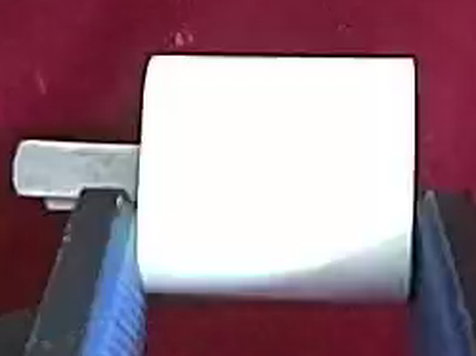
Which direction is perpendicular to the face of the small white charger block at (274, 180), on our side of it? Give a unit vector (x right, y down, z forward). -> [-0.15, -0.10, -0.98]
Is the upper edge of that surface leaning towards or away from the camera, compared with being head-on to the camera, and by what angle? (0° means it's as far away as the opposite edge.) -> 6 degrees away
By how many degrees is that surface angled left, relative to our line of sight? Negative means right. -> 7
